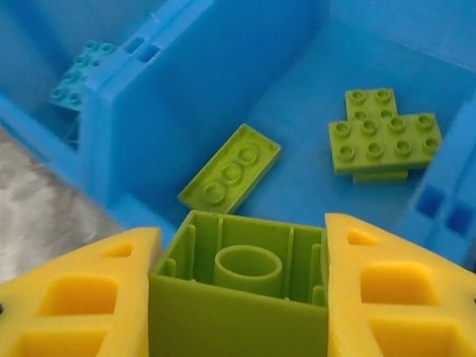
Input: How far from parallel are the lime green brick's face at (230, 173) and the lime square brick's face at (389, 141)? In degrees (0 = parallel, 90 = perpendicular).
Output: 2 degrees
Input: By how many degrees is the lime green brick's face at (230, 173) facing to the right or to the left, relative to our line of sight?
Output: left by 11 degrees
